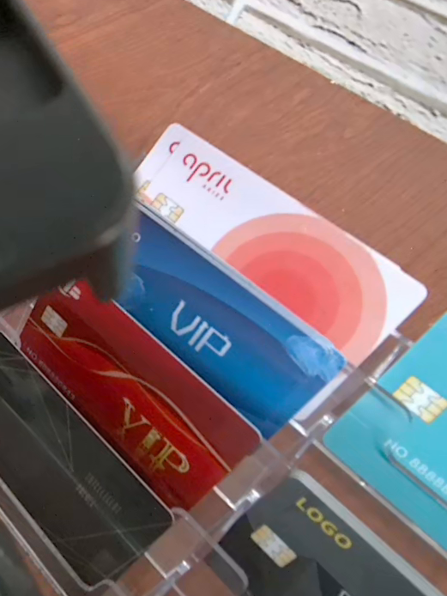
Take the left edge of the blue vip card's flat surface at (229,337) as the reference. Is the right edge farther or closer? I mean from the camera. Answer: closer
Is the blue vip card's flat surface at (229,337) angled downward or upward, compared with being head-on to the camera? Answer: down
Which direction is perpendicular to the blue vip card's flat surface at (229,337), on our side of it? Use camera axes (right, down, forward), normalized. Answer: (-0.40, 0.34, -0.85)
